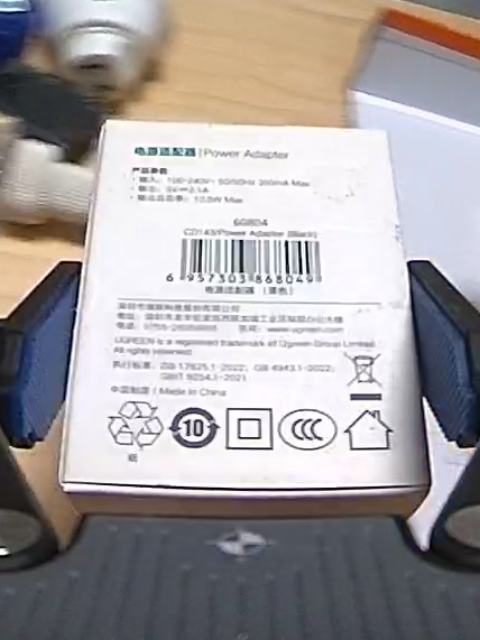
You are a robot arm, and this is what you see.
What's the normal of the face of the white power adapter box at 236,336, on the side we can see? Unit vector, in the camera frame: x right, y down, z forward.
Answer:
[0.02, -0.49, -0.87]
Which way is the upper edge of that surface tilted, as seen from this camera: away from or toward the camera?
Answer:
away
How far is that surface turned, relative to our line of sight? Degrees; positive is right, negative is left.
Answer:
1
